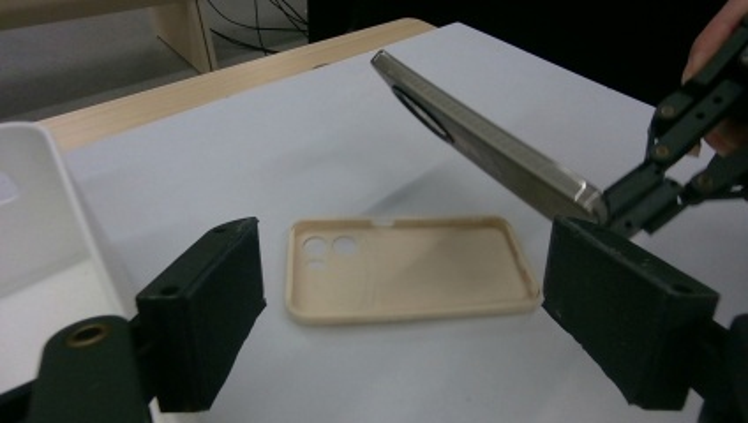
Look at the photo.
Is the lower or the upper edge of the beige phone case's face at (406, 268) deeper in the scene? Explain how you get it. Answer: Normal (right, down, forward): (0.10, -0.69, -0.72)
Result: Upper
